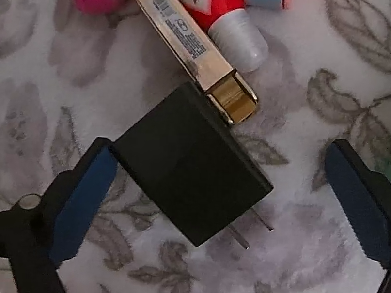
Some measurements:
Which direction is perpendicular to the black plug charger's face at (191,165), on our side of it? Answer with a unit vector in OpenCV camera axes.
(-0.15, 0.10, -0.98)
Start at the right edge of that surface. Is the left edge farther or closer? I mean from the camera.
Farther.
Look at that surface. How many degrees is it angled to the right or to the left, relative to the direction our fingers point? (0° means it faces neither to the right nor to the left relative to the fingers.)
5° to the left.
